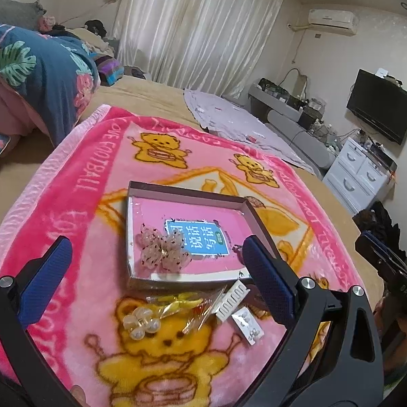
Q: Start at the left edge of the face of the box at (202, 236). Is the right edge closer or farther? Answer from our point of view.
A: Farther
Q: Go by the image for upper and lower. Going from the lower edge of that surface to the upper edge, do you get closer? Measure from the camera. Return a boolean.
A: False
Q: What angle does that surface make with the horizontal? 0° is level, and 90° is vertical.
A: 2 degrees
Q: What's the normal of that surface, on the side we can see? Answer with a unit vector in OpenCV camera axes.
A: x=0.37, y=-0.74, z=-0.56
